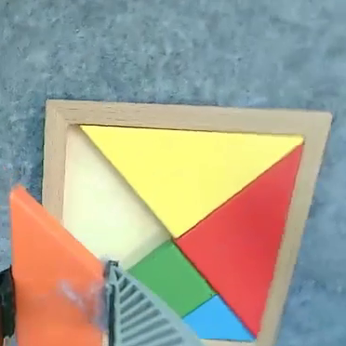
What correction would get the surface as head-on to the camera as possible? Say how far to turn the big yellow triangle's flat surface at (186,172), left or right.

Turn it left by 17°.

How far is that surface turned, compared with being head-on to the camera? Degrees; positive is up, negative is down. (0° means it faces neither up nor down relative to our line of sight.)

-11

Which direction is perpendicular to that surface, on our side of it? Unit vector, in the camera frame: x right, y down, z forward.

x=0.25, y=0.19, z=-0.95

